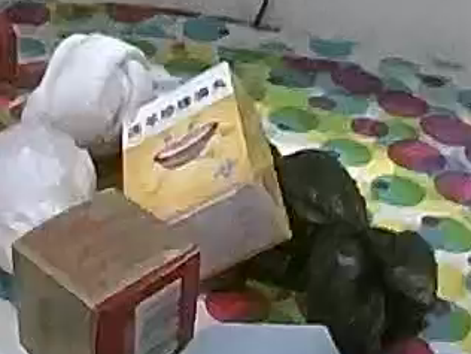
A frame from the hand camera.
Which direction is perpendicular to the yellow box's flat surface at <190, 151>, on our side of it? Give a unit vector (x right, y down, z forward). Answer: (-0.46, -0.70, -0.55)
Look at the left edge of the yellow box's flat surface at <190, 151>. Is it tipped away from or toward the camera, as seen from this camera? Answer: away
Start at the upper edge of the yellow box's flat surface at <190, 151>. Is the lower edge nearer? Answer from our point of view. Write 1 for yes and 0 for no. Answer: 1
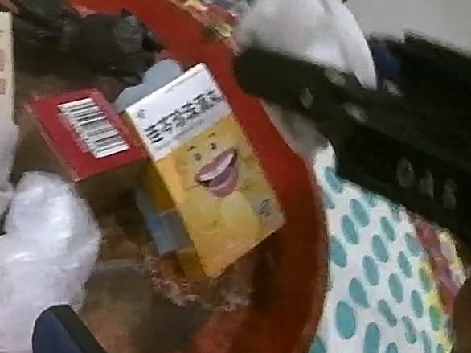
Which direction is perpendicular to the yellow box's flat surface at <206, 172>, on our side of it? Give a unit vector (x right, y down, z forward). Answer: (0.43, -0.19, -0.88)
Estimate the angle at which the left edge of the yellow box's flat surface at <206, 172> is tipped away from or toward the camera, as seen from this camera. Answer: 22° toward
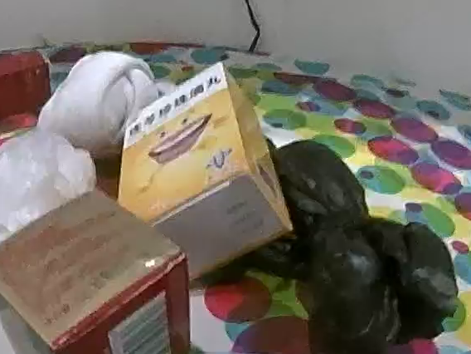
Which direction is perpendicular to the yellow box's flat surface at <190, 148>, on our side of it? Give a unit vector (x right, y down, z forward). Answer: (-0.50, -0.67, -0.54)
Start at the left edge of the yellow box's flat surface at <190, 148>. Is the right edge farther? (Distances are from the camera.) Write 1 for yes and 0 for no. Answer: 0
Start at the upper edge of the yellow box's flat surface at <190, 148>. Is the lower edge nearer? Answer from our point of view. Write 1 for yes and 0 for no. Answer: 1
